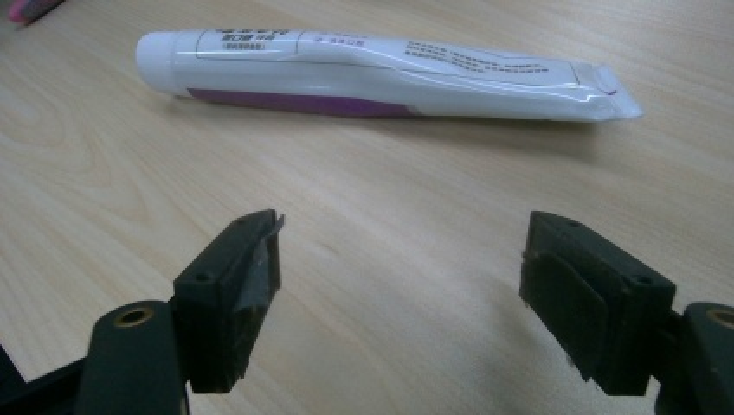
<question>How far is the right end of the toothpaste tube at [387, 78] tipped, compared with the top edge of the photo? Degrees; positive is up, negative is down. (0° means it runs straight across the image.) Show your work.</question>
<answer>Ends: right [646, 96]; left [138, 63]
Result: -4</answer>
